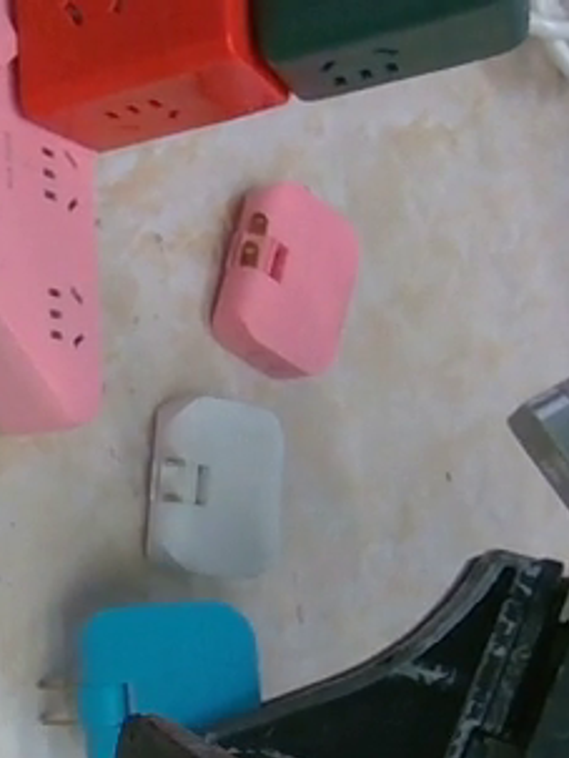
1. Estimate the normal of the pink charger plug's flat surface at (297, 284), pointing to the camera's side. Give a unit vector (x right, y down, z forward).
(0.77, -0.08, -0.63)
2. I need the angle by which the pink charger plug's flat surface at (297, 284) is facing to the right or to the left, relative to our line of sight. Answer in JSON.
{"direction": "right", "degrees": 52}
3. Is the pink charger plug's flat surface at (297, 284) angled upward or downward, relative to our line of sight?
Up.
